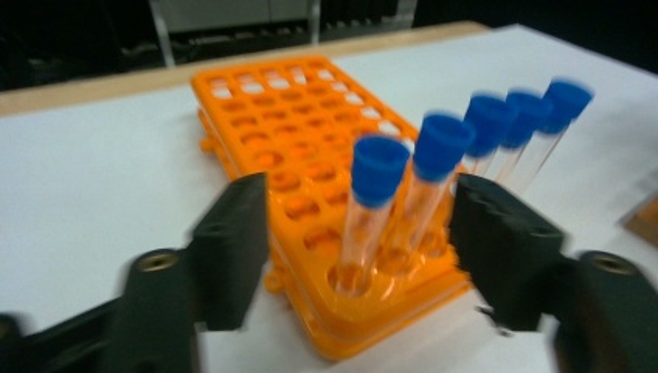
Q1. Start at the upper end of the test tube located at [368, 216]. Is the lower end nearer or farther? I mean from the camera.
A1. Farther

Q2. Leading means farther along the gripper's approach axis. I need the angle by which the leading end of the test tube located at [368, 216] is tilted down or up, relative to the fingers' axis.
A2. 60° down

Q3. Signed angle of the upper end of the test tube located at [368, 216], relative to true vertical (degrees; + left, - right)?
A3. 0

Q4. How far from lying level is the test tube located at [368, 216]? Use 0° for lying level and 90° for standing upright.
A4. 86°

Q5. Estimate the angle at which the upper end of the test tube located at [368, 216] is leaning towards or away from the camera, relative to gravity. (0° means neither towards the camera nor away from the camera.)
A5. 4° towards the camera

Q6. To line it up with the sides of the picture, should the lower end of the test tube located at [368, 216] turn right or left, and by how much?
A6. Turn it 13° right

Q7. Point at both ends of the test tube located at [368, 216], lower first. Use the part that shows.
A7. [350, 296] and [386, 137]

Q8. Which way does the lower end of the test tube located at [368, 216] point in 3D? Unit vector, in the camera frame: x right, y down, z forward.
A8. [-0.05, 0.68, 0.73]

